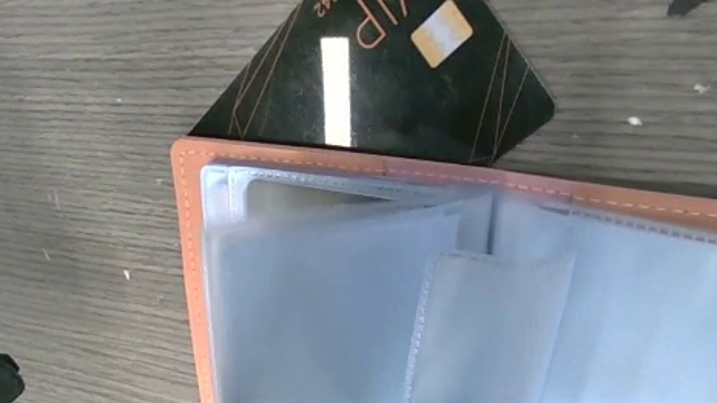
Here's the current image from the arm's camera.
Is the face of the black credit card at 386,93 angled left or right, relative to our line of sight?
left

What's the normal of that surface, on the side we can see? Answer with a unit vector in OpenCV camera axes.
(-0.39, 0.26, -0.88)

